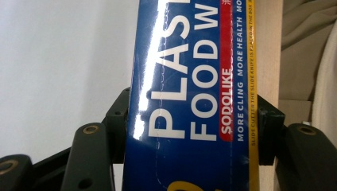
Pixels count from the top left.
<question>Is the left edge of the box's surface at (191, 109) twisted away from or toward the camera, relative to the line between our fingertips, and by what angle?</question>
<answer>away by 4 degrees</answer>
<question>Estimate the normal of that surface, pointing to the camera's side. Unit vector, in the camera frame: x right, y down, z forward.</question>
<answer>x=-0.07, y=-0.15, z=-0.99</answer>
